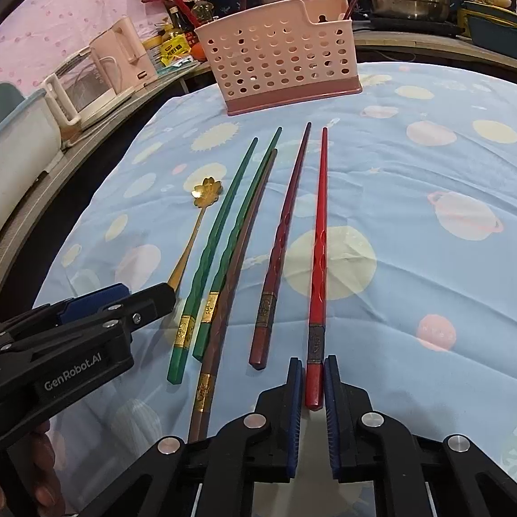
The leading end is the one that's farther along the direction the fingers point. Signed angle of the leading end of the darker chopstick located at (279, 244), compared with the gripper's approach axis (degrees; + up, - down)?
46
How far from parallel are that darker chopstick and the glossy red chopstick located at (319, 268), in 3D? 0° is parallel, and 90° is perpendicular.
3°
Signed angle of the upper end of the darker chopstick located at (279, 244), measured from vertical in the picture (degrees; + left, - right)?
-12
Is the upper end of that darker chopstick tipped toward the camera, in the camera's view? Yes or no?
no
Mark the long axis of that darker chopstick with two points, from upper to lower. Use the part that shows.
(309, 122) and (256, 369)
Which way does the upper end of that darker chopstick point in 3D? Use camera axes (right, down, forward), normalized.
[0.20, -0.80, 0.57]
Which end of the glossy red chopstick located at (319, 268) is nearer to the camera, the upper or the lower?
the lower end
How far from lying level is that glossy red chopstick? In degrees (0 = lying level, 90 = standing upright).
0°
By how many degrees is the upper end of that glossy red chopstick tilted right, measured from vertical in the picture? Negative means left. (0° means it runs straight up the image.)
2
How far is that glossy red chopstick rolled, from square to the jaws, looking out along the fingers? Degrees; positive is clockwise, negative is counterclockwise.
4
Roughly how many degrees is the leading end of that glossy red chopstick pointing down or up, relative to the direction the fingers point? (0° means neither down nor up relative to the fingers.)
46° up
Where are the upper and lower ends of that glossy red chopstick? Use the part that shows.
(325, 127) and (313, 410)
